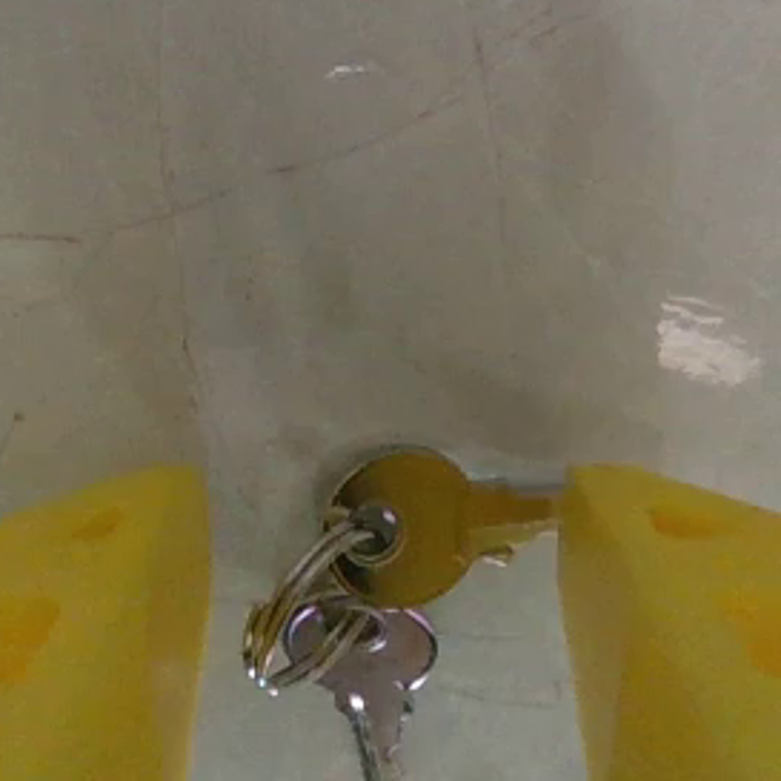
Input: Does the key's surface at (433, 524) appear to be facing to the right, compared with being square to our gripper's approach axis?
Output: Yep
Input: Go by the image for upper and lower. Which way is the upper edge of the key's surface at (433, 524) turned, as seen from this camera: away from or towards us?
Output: Towards us
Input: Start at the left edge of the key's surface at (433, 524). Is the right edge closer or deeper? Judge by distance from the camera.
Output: Deeper
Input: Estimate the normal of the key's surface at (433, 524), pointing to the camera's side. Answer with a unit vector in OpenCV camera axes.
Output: [0.16, 0.46, -0.87]
